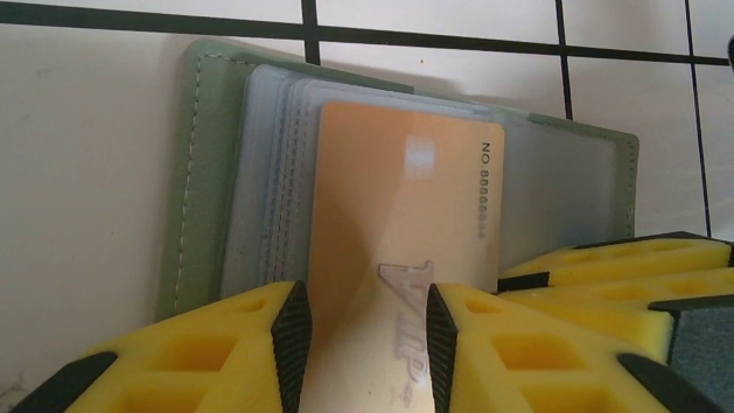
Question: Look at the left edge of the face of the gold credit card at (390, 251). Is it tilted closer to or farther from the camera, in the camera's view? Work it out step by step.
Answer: Normal (right, down, forward): [0.50, 0.11, -0.86]
Result: Closer.

